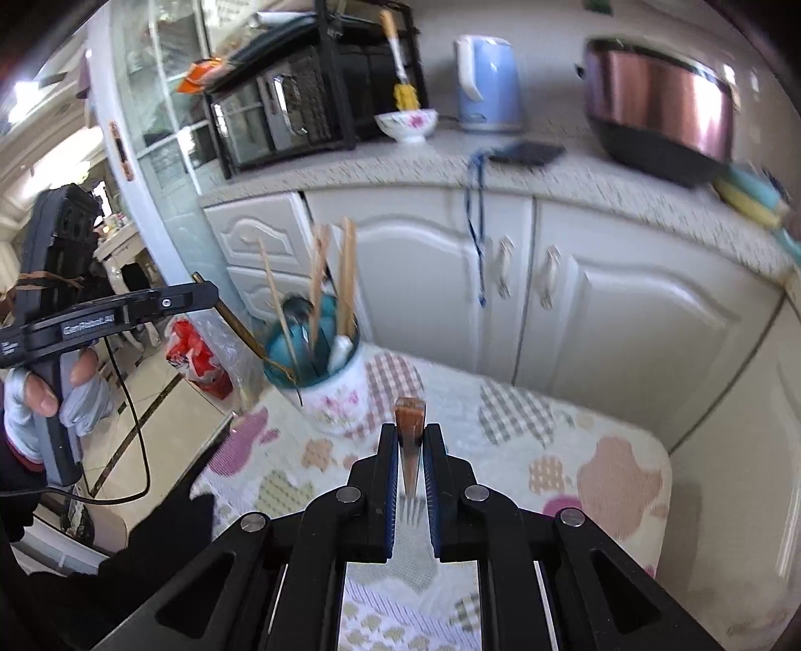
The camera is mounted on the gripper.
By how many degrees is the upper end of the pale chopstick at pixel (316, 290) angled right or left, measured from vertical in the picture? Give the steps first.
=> Ends: upper (324, 224); lower (312, 356)
Result: 5 degrees right
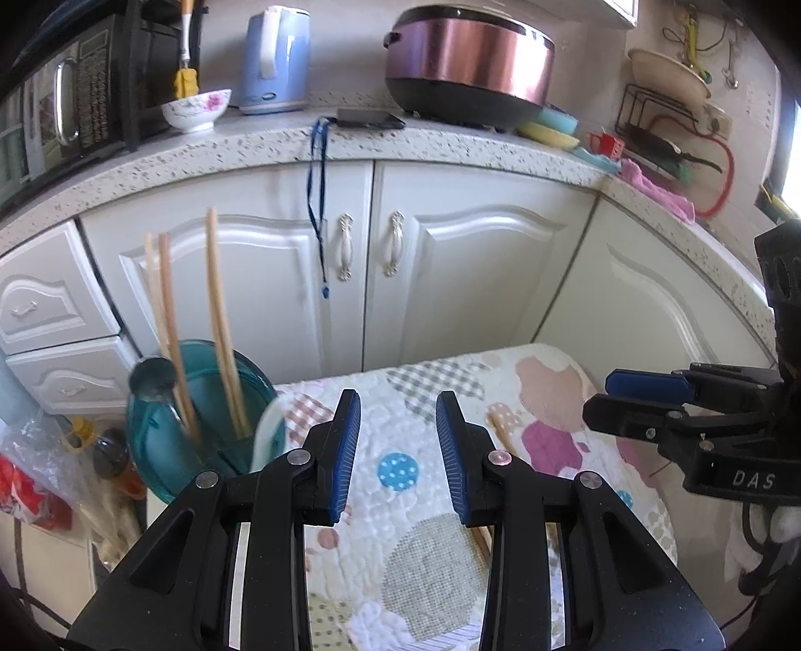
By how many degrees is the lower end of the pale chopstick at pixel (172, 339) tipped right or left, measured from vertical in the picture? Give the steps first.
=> Ends: lower (196, 442); upper (165, 233)
Result: 9 degrees right
